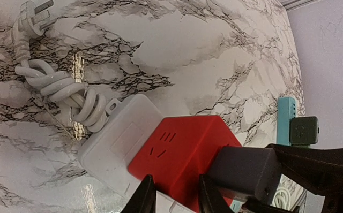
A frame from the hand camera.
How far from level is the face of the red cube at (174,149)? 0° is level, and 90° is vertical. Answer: 88 degrees
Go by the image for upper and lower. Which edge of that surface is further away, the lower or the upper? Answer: upper
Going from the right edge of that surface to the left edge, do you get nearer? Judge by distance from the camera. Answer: no
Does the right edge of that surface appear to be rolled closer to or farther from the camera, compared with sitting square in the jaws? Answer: closer
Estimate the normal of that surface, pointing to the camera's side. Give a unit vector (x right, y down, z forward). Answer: (-0.60, -0.70, -0.39)
